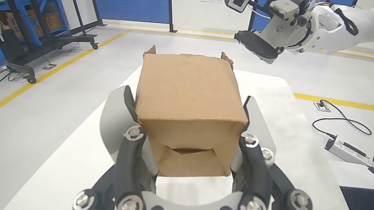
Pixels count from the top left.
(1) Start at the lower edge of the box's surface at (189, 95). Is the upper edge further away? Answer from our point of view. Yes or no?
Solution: yes
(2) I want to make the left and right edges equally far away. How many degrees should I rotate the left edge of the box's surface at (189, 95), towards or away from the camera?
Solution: turn it 4° away from the camera
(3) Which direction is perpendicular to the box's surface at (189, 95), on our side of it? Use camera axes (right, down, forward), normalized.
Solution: [0.03, -0.67, -0.74]
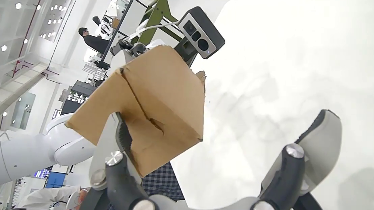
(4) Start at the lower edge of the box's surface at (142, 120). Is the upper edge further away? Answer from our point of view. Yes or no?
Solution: no
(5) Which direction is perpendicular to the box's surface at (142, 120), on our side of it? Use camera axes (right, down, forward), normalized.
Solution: [-0.16, 0.48, -0.86]
